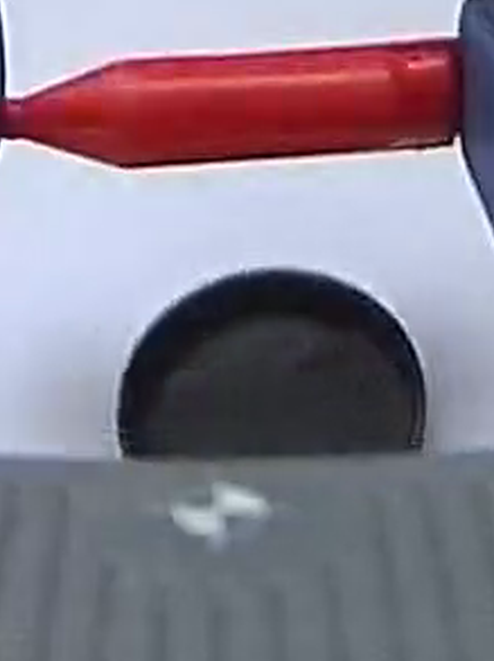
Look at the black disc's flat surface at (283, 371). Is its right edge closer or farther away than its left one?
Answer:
Closer.
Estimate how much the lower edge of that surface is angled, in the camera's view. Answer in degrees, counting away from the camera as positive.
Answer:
-18
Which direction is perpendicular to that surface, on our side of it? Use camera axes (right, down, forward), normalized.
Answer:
[-0.16, -0.33, -0.93]
